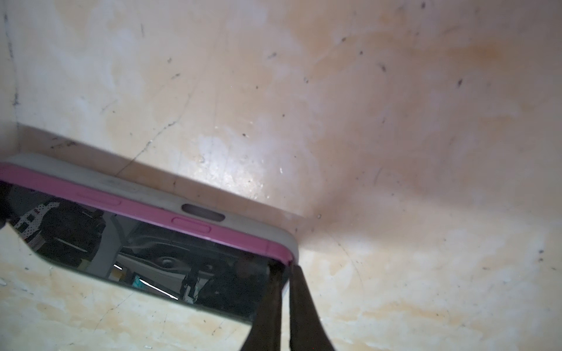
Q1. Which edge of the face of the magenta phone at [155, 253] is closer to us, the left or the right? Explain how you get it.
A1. Normal (right, down, forward): (-0.09, 0.45, -0.89)
Result: Right

